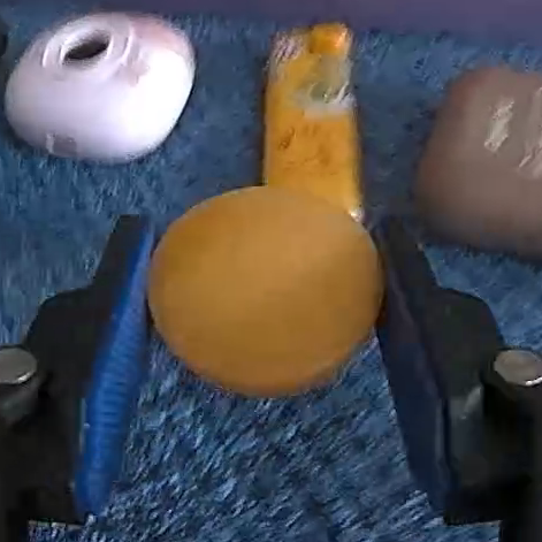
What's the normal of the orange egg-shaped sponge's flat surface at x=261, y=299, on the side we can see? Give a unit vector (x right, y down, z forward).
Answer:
(-0.04, -0.33, -0.94)
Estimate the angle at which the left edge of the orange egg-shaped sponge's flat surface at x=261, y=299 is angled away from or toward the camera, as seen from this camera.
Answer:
Away by 3 degrees.
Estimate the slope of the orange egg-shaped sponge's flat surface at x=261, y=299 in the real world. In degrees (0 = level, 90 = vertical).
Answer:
15 degrees.
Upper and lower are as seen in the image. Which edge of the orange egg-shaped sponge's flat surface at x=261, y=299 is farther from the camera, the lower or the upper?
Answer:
Upper.
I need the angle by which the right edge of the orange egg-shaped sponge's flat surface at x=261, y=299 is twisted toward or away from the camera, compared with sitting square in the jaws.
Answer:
Toward by 3 degrees.
